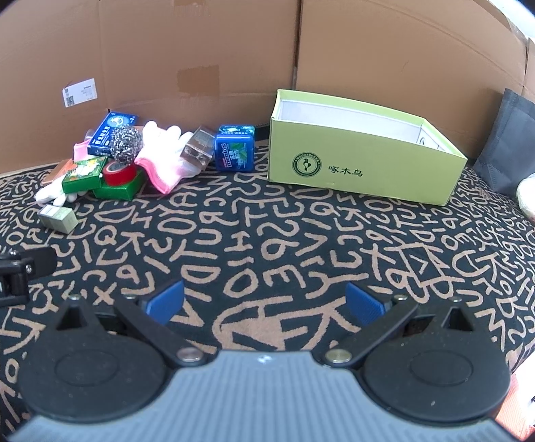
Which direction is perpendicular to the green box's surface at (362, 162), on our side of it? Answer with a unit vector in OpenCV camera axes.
x=-0.09, y=0.67, z=-0.74
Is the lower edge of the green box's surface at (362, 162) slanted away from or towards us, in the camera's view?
Away from us.
